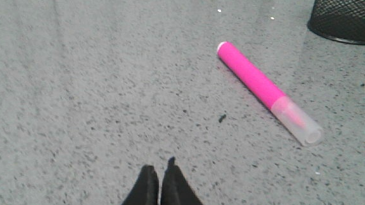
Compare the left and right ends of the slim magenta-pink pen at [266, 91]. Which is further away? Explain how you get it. Ends: left [219, 44]; right [318, 143]
Axis, right to left (right, down, forward): [-0.33, -0.57, 0.75]
Result: Left.
